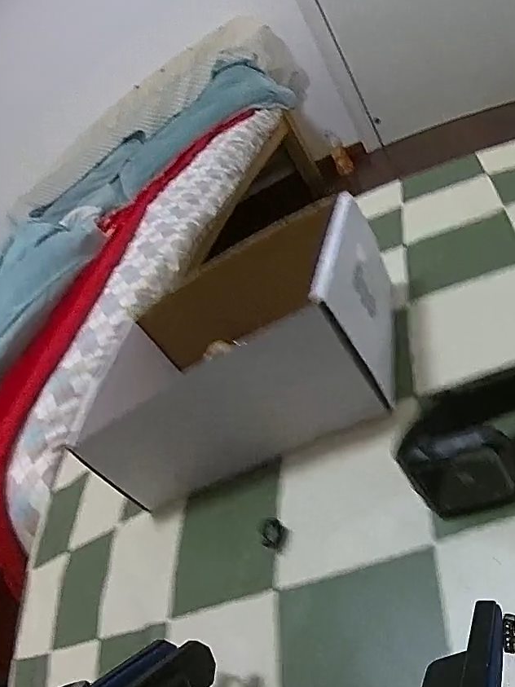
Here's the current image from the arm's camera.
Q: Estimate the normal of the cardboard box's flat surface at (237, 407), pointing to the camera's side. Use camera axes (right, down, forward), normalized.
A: (-0.16, 0.62, -0.77)
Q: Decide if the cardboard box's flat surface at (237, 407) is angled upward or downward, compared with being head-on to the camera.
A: down
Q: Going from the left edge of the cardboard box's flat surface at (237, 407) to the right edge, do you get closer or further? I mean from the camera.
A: closer
